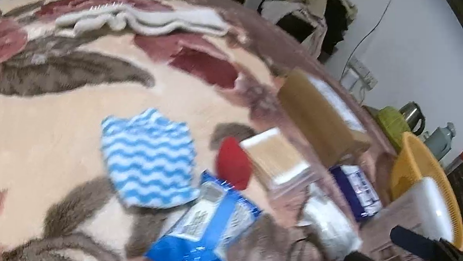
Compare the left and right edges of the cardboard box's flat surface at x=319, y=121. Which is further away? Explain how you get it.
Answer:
Normal (right, down, forward): [-0.78, -0.06, -0.62]
Result: the left edge
